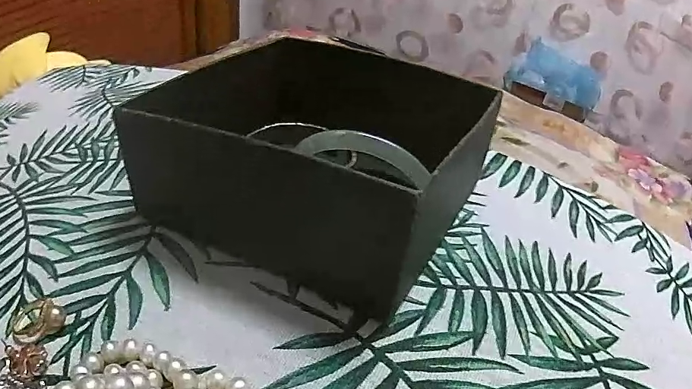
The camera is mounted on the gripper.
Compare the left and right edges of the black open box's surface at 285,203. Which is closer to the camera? Right.
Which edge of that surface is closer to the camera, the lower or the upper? Upper.
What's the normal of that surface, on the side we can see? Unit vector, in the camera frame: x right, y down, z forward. (-0.46, 0.47, -0.76)
